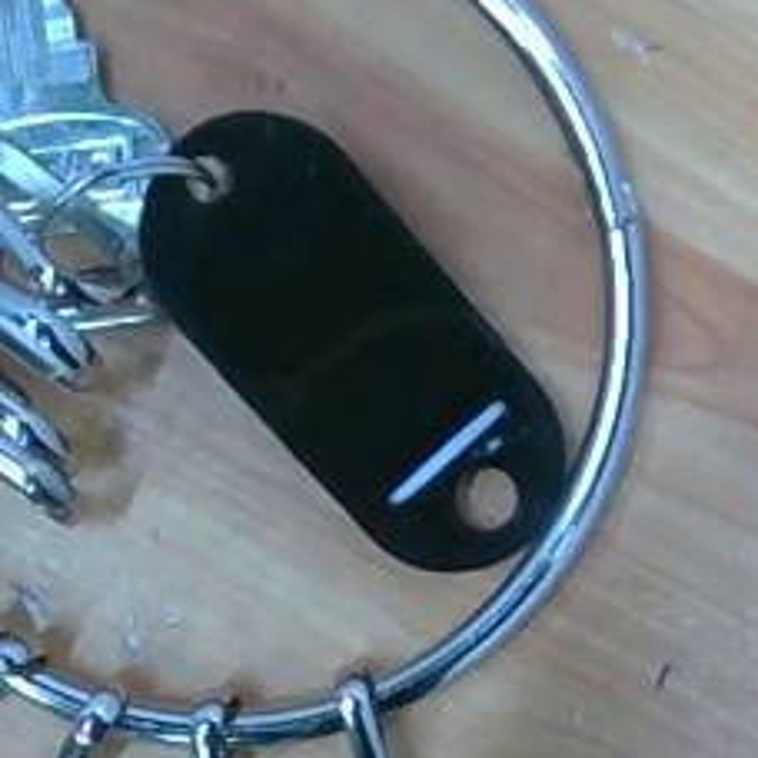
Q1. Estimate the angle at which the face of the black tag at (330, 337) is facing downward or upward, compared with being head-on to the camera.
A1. down by 1°

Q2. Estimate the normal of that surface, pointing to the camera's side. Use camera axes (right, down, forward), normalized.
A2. (0.02, 0.05, -1.00)

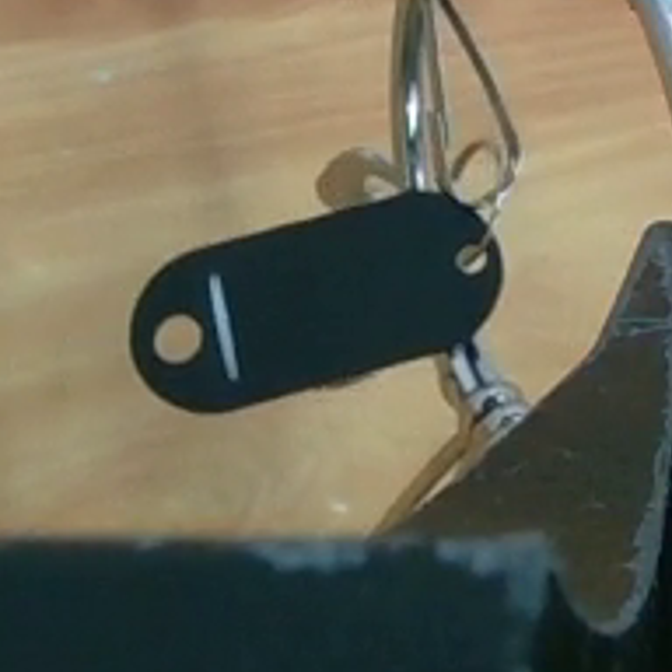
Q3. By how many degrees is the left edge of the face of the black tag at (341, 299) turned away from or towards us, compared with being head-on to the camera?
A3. towards by 8°

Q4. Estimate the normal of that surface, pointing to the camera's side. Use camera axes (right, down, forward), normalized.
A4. (0.13, 0.08, -0.99)

